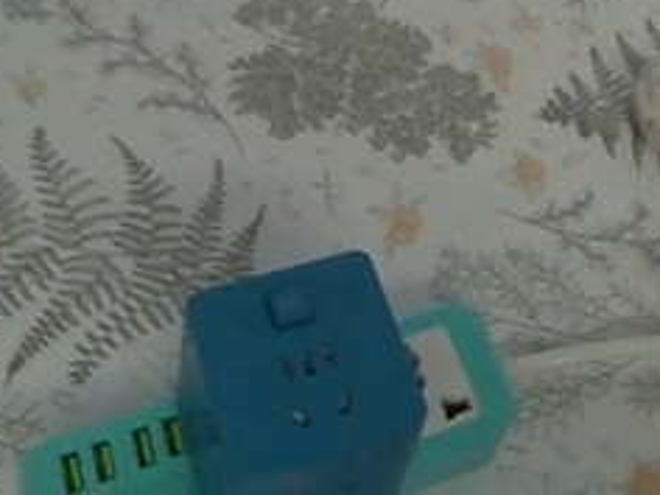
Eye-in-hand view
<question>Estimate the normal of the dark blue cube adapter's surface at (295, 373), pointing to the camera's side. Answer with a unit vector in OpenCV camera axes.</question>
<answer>x=0.10, y=-0.50, z=-0.86</answer>
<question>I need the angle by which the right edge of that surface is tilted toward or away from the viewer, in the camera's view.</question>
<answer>away from the viewer by 5 degrees</answer>
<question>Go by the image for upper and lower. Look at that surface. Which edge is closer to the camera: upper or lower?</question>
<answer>the lower edge</answer>
